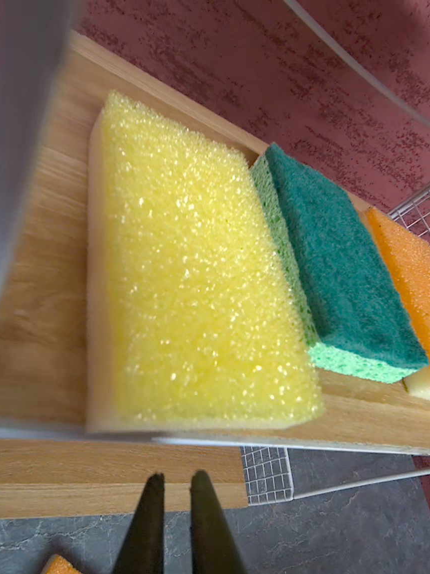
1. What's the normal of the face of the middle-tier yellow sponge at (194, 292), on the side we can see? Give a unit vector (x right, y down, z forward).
x=0.56, y=-0.50, z=-0.66
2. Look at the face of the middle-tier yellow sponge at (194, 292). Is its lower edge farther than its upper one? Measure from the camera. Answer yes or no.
No
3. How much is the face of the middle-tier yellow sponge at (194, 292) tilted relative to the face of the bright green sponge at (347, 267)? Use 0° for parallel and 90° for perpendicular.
2°
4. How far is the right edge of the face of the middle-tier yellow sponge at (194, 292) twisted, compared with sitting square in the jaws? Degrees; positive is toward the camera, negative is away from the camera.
-29
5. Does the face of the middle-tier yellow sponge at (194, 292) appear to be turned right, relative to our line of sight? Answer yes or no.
Yes
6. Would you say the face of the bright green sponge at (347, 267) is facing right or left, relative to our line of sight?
Right
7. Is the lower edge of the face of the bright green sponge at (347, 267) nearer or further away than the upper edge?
Nearer
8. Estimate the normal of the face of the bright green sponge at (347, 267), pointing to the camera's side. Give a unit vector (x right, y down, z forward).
x=0.58, y=-0.51, z=-0.63
